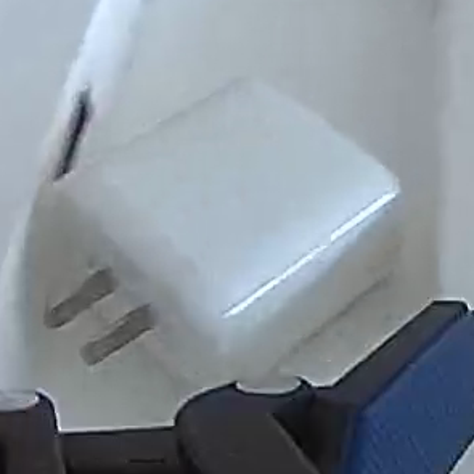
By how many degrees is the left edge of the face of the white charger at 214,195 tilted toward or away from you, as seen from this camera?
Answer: Away by 3°.
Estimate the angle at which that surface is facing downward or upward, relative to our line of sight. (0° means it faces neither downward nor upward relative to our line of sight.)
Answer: Up by 45°.
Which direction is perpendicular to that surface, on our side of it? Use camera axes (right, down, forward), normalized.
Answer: x=-0.03, y=-0.68, z=-0.73
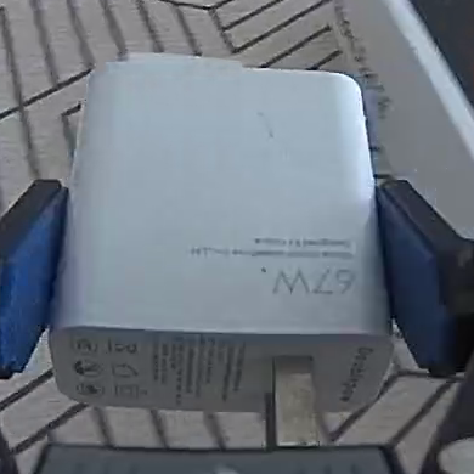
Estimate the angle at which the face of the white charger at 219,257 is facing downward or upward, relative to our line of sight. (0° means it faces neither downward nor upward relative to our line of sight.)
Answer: Up by 38°.
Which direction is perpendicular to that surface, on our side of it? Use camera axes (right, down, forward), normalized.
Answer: x=0.02, y=-0.63, z=-0.78
